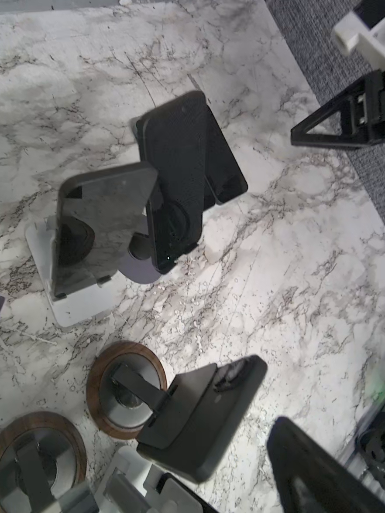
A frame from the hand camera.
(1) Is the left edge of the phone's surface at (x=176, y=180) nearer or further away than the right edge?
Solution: Nearer
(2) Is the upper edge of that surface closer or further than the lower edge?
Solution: Closer
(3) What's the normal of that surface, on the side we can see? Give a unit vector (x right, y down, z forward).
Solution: x=0.75, y=0.44, z=-0.49
